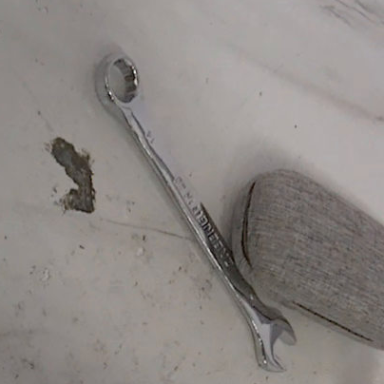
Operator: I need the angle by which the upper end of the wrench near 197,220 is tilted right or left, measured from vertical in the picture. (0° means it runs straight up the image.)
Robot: Left by 32°
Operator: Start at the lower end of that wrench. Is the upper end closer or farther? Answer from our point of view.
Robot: Closer
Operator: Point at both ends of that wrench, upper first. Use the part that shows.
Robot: 97,63 and 290,365
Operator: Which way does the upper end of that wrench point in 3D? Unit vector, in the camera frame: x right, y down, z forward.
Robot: [-0.55, -0.78, -0.31]
